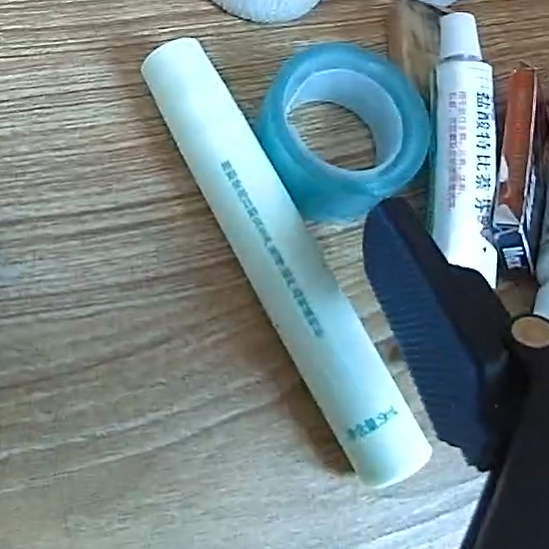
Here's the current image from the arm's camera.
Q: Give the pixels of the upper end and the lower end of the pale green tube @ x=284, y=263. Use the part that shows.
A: x=165, y=42 and x=401, y=480
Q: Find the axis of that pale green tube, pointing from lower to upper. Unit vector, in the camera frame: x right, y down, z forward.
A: (-0.47, -0.88, 0.09)
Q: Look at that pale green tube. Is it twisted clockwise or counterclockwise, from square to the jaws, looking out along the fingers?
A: counterclockwise
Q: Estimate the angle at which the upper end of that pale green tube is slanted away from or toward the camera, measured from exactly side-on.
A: 6° away from the camera
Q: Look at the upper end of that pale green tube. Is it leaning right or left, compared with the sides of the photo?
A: left
